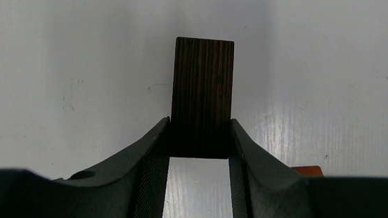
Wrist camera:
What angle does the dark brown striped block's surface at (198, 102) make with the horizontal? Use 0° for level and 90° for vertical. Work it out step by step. Normal (right, down, forward): (0.00, 0.01, -1.00)
Up: (-0.01, 0.07, -1.00)
Result: 3°
